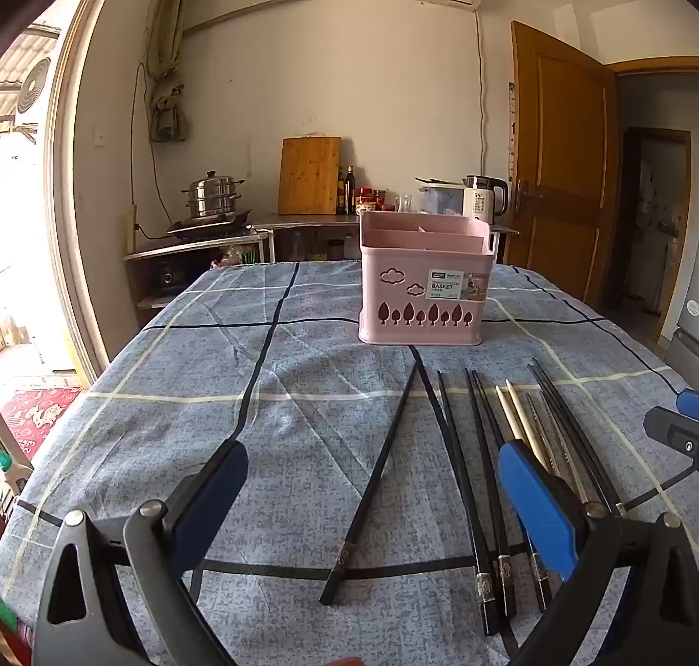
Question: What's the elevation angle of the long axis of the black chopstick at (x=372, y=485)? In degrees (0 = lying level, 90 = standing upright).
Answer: 0 deg

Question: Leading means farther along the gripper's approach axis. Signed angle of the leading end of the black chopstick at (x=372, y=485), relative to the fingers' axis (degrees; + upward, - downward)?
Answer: 15

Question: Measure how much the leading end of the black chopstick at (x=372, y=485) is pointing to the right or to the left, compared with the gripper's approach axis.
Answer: Right by 18 deg

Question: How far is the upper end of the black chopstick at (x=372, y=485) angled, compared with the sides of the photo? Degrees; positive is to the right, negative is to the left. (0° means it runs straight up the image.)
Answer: 21

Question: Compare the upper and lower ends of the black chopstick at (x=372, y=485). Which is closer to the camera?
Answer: Lower

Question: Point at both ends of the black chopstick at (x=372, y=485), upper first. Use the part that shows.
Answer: (x=416, y=361) and (x=323, y=604)

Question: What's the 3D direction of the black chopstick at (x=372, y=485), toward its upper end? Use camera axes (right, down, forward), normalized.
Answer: (0.34, -0.43, 0.83)

